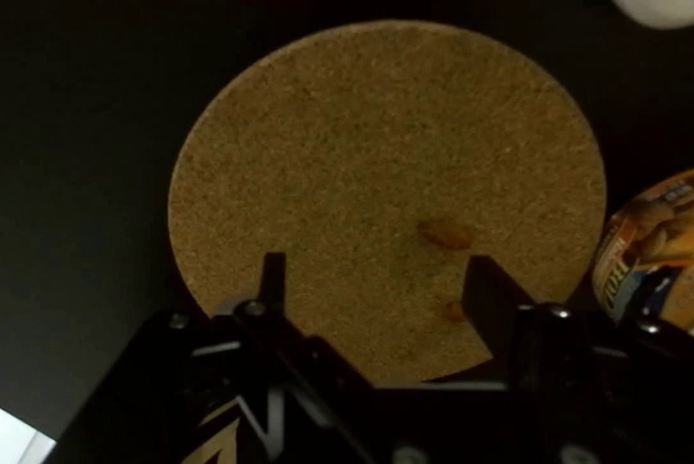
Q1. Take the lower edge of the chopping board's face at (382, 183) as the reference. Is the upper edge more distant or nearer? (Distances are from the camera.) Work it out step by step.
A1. Normal (right, down, forward): x=0.01, y=0.56, z=-0.83
Result: Nearer.

